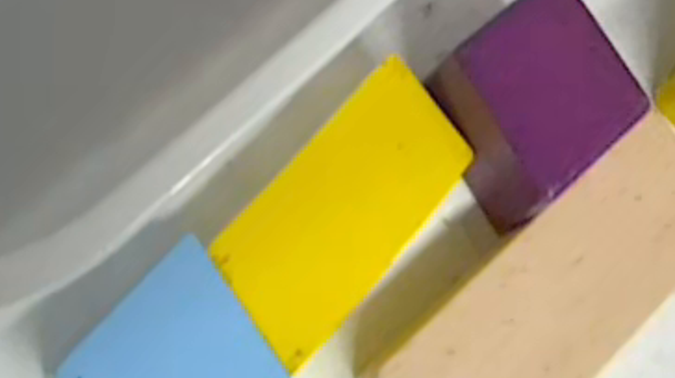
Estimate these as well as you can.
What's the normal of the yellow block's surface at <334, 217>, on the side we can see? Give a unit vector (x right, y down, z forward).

x=0.24, y=-0.16, z=-0.96

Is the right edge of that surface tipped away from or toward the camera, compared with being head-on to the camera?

away from the camera

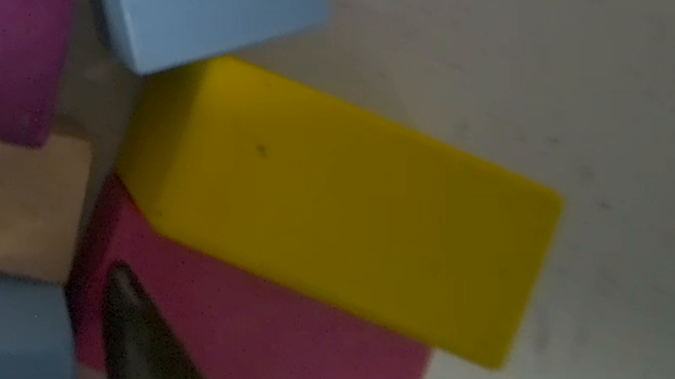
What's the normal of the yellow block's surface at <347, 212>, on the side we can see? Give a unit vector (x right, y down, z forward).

x=0.50, y=0.32, z=-0.81

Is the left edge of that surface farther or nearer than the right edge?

nearer

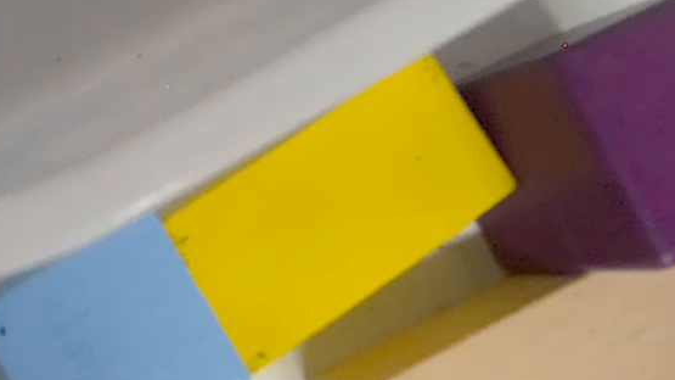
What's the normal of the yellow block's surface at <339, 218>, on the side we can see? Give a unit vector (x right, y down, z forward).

x=0.49, y=-0.06, z=-0.87

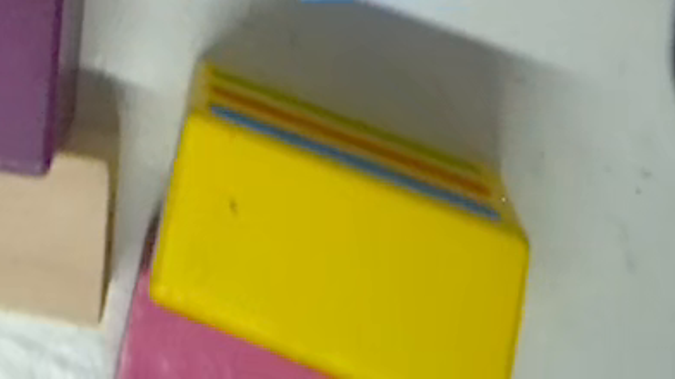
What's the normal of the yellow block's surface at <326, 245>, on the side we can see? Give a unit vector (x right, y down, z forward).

x=0.03, y=0.34, z=-0.94

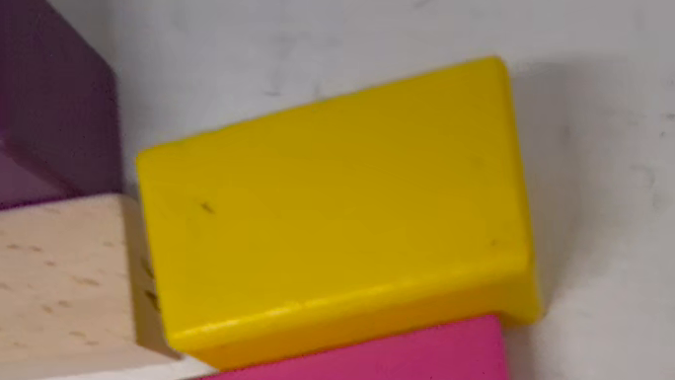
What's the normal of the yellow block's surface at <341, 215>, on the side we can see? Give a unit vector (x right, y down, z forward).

x=-0.32, y=-0.36, z=-0.88

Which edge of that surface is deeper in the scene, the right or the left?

the left edge

